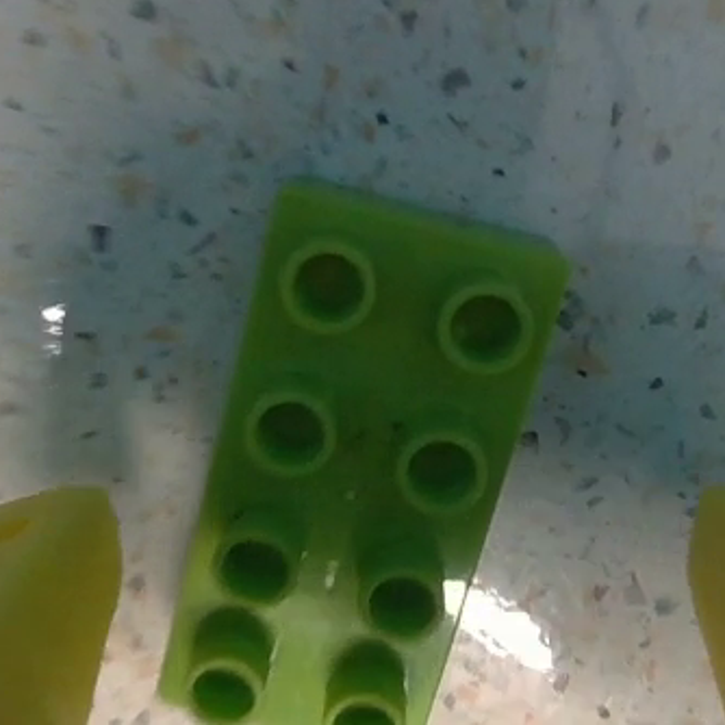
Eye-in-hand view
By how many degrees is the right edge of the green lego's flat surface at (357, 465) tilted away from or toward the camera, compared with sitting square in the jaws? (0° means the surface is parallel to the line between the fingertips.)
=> 1° toward the camera
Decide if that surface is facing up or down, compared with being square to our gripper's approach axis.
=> up
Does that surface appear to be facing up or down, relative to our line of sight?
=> down
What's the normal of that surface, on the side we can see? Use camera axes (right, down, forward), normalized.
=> [-0.05, 0.35, -0.93]
